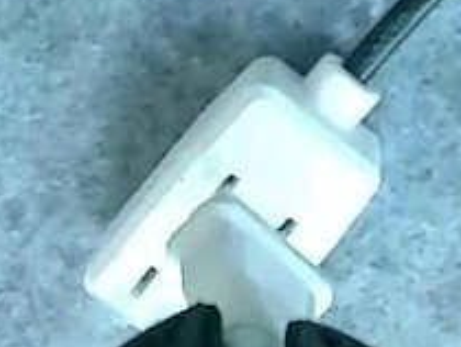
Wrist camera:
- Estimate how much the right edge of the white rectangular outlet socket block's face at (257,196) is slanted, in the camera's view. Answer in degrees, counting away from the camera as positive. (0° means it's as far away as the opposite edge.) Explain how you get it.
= Normal (right, down, forward): [-0.14, 0.41, -0.90]
Result: -7
